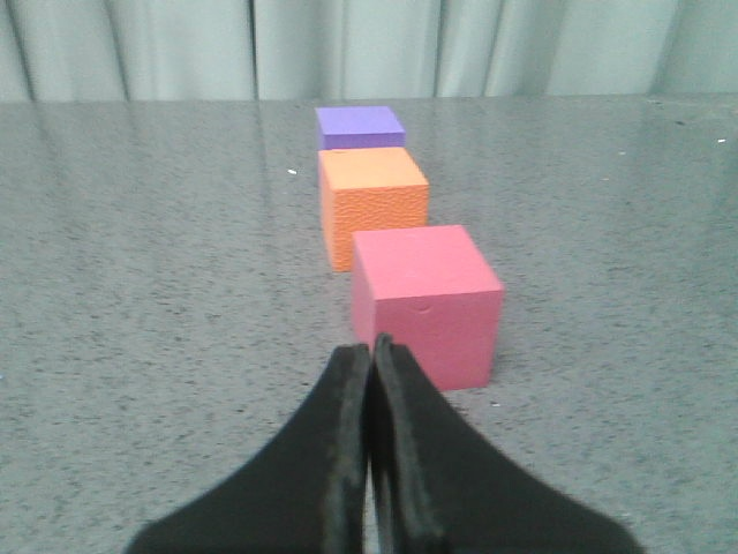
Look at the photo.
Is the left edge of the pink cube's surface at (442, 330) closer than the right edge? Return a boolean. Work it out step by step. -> Normal (right, down, forward): (0.15, 0.57, -0.81)
Result: true
